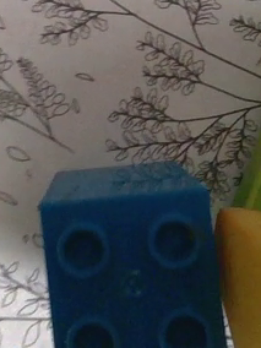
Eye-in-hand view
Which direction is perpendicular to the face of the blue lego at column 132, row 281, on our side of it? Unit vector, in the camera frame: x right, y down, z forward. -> (0.04, 0.18, -0.98)
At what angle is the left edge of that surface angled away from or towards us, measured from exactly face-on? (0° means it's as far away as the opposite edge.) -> 2 deg towards us
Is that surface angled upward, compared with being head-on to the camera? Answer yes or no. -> no
